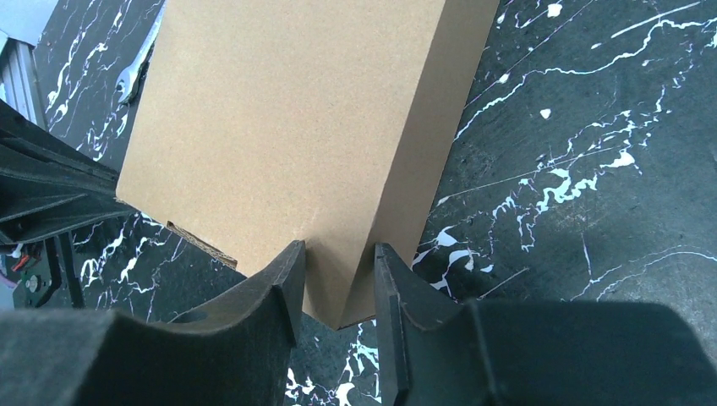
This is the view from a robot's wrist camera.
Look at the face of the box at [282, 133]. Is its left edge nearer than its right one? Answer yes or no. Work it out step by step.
Normal (right, down, forward): x=-0.48, y=-0.10, z=-0.87
Result: No

